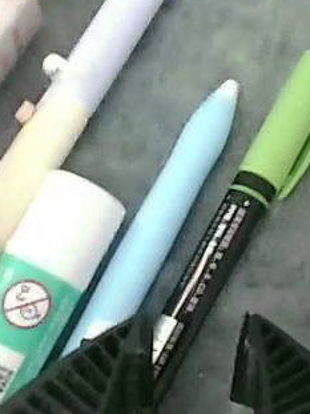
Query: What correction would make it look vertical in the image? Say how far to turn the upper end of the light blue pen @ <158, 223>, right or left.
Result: Turn it left by 29°.
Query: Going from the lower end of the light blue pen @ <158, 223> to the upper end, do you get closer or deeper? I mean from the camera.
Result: Deeper.
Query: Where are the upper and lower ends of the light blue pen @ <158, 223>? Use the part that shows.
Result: <237, 82> and <78, 364>
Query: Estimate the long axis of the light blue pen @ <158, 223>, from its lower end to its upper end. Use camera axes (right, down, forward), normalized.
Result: [0.47, -0.83, 0.30]
